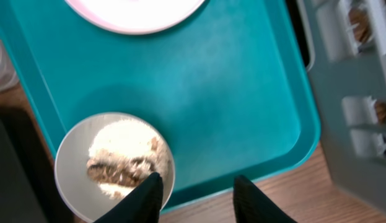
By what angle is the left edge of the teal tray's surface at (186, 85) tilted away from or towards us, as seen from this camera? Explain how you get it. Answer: Normal (right, down, forward): [-0.03, 0.09, -1.00]
Result: Away by 4°.
